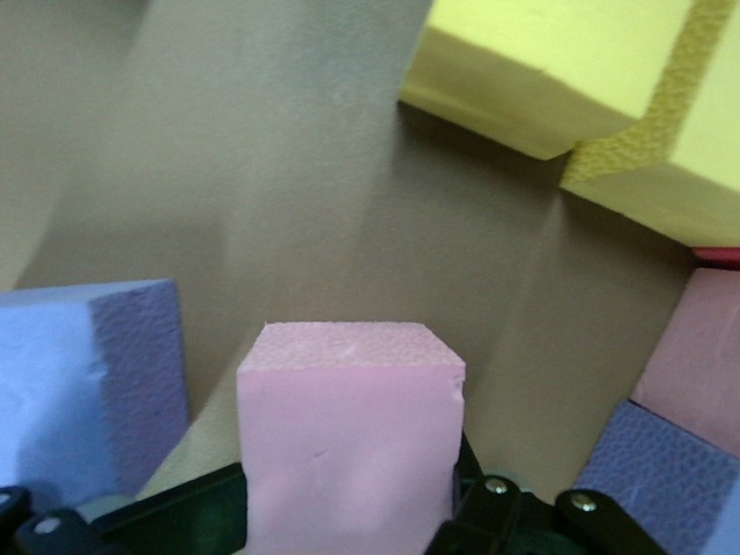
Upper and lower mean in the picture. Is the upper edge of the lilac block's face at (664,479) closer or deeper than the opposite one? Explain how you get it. Normal (right, down, forward): (-0.89, -0.44, -0.11)
Result: deeper
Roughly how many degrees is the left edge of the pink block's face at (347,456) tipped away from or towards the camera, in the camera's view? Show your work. Normal (right, down, forward): (0.13, 0.10, -0.99)
Result: 5 deg towards
